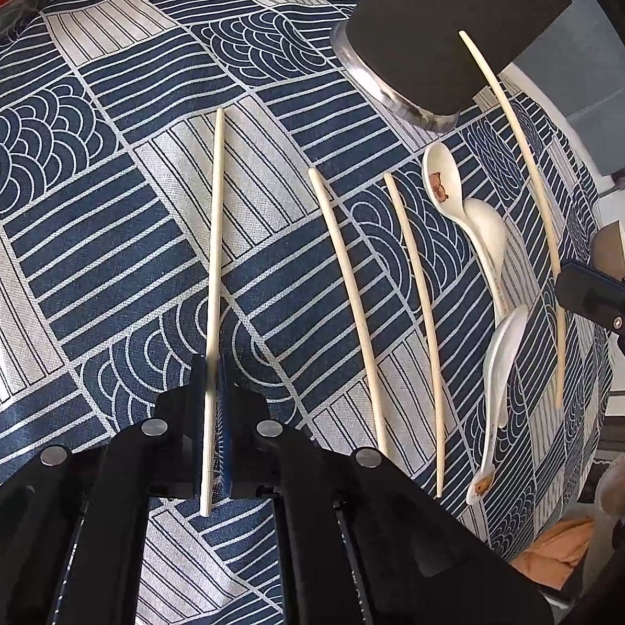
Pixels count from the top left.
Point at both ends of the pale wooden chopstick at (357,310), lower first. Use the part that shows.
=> (383,456) and (310,167)
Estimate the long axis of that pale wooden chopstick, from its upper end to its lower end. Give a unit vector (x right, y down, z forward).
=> [0.26, 0.96, 0.03]
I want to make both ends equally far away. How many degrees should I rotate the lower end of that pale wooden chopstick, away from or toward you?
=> Turn it toward me by 5°.
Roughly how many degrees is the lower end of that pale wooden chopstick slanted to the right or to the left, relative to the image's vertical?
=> Right by 14°.
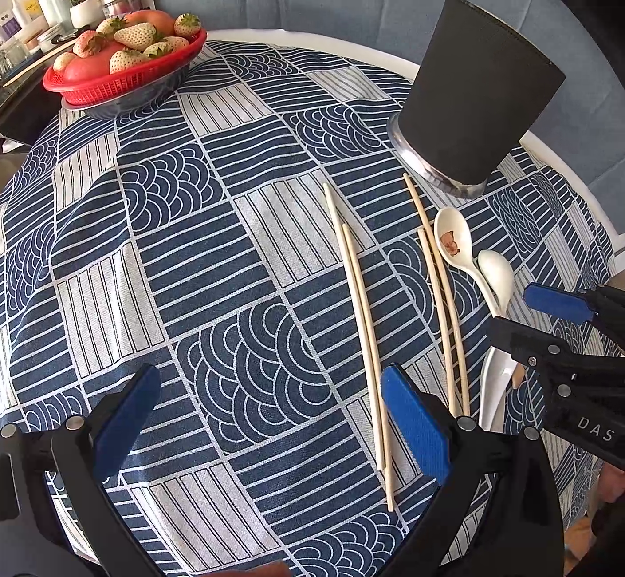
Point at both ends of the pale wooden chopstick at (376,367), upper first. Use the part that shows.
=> (344,223) and (389,511)
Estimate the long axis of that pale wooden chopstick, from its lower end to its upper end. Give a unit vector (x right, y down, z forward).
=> [-0.18, -0.95, 0.27]
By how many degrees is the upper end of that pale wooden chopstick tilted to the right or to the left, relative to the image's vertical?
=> Left by 9°.
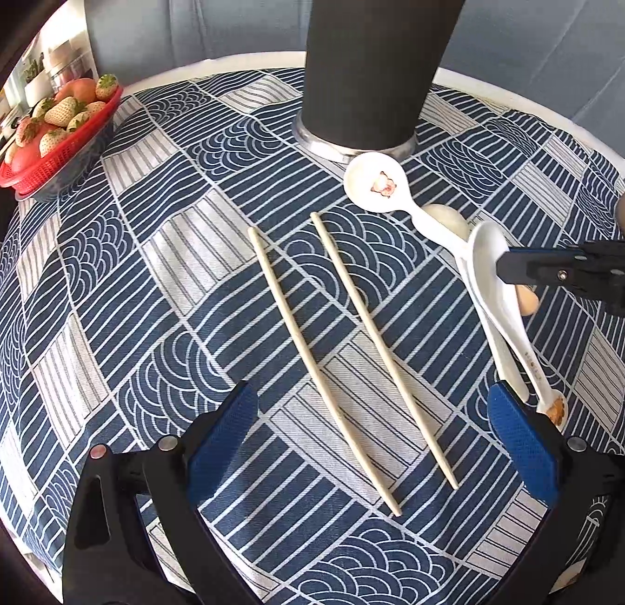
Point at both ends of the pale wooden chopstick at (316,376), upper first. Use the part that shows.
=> (250,227) and (398,516)
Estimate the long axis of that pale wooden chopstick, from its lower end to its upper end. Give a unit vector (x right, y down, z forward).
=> [-0.42, -0.84, 0.34]
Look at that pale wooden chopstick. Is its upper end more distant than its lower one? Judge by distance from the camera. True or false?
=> True.
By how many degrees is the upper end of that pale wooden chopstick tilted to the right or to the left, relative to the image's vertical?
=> Left by 27°.
